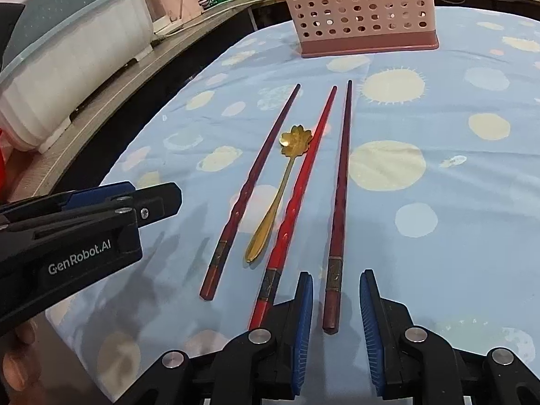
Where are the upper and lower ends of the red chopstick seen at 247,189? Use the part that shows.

299,84 and 204,299

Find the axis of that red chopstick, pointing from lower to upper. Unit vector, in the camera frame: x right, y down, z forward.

(0.29, -0.78, 0.56)

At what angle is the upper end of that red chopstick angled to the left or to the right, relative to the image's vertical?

right by 24°

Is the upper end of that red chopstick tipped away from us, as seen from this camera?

yep

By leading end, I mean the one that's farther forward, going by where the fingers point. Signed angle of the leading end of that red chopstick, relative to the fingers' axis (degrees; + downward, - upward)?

-39

